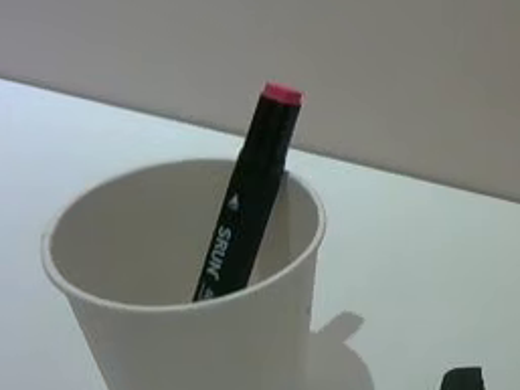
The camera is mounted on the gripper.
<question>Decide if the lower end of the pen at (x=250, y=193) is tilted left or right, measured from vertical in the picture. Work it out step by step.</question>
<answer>Ends: lower (x=216, y=304); upper (x=284, y=87)
Result: Left</answer>
